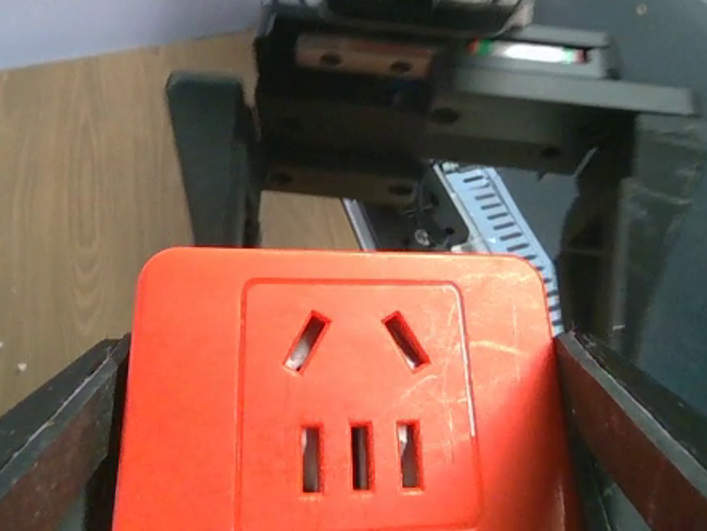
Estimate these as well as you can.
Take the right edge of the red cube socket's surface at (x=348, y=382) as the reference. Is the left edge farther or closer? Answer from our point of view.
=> Closer
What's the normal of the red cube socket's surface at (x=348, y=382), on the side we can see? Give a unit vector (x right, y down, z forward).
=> (0.19, -0.28, -0.94)
